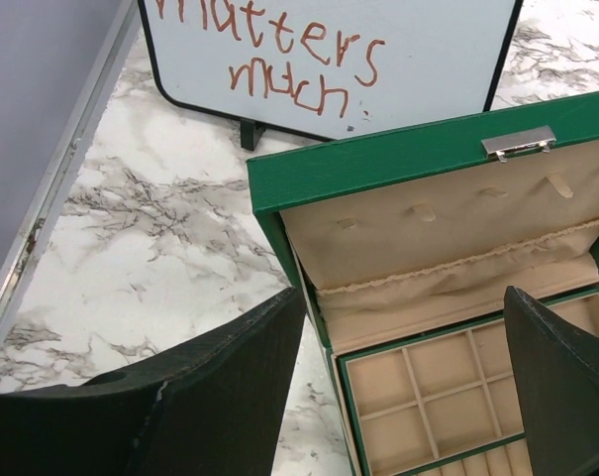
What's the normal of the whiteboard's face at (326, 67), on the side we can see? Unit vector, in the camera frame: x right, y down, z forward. x=-0.35, y=0.61, z=-0.71
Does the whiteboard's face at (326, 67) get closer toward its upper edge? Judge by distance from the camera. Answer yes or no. yes
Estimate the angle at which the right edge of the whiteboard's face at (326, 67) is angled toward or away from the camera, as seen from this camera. 20° toward
